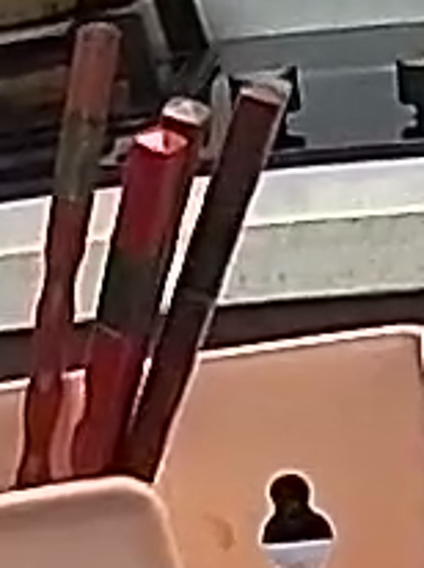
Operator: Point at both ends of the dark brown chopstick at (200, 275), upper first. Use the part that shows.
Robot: (272, 78) and (132, 475)
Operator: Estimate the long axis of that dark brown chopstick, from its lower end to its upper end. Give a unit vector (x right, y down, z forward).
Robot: [0.29, -0.84, -0.45]
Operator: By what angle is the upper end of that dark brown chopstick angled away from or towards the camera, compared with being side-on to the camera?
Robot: 27° towards.
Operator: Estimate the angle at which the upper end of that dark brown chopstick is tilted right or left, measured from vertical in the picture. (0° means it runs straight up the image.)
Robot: 19° right.
